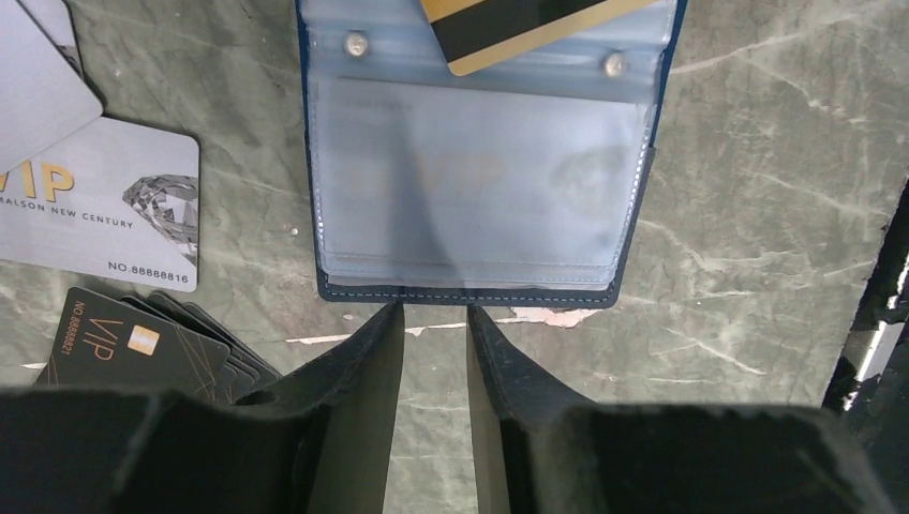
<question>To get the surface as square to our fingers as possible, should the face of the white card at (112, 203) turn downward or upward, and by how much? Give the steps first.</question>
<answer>Normal (right, down, forward): (0.05, 0.45, -0.89)
Fingers: (0.01, -0.77, 0.64)
Result: Turn it downward by 24 degrees</answer>
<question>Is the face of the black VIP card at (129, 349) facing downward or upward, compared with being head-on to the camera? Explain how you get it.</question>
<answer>Normal (right, down, forward): (0.05, 0.45, -0.89)
Result: Downward</answer>
